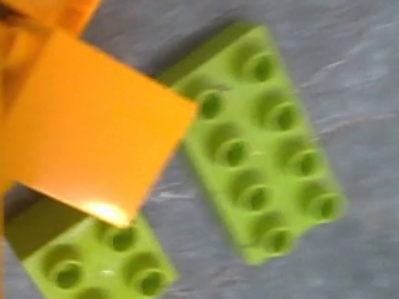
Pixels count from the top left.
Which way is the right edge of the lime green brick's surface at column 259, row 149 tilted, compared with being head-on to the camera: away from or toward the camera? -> away from the camera
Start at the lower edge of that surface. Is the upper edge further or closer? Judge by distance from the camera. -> closer
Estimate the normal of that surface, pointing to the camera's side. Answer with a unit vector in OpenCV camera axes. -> x=0.53, y=0.31, z=-0.79
